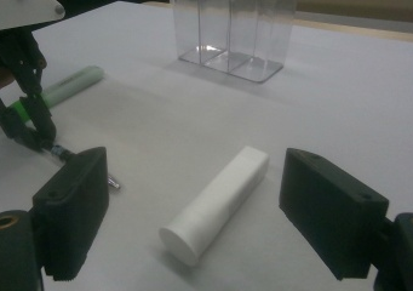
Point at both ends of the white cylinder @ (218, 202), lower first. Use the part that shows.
(173, 255) and (261, 149)
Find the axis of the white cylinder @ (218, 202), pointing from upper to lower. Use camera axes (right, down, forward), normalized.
x=-0.56, y=0.53, z=-0.64
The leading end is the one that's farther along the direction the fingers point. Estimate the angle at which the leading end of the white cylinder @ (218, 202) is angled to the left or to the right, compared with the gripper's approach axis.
43 degrees right.
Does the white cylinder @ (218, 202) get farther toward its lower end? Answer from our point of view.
Nope.
